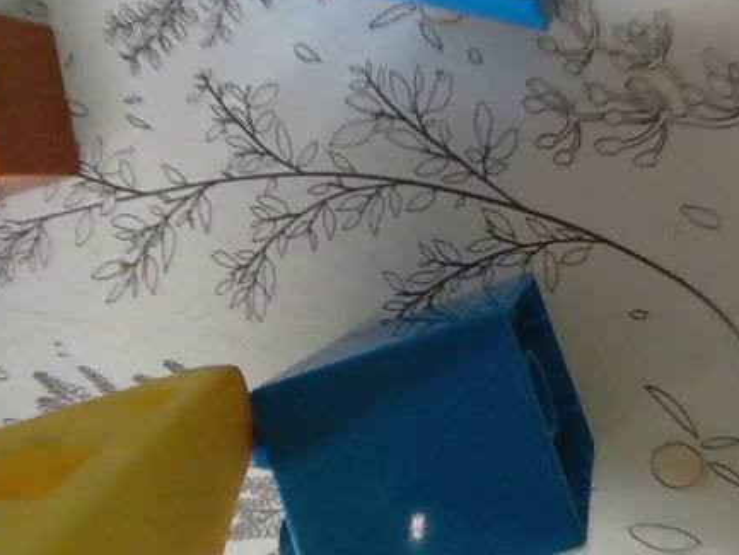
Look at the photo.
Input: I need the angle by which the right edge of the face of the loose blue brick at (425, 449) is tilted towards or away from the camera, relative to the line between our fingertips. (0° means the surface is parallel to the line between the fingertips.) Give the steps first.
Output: Normal (right, down, forward): [-0.34, 0.11, -0.94]
Line between the fingertips: [0.98, 0.00, -0.20]
Result: Towards the camera by 8 degrees.
